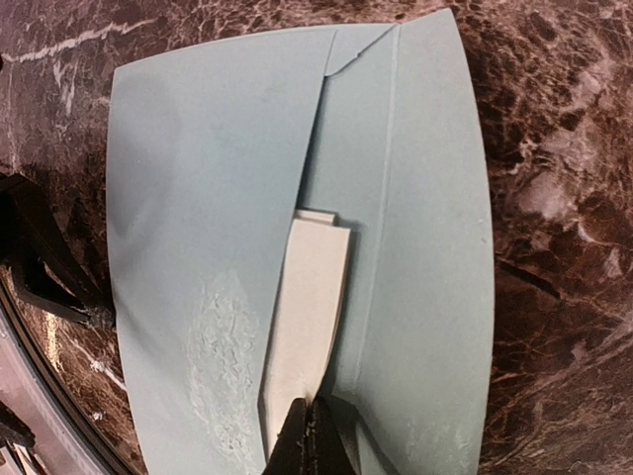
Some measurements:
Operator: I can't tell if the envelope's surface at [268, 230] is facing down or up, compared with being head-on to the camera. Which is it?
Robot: down
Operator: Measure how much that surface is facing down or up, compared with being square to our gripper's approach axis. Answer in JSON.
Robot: {"direction": "up", "degrees": 17}
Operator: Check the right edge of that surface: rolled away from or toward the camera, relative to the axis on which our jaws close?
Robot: toward
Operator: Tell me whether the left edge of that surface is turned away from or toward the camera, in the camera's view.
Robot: away
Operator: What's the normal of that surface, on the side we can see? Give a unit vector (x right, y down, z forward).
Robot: x=-0.41, y=0.14, z=-0.90
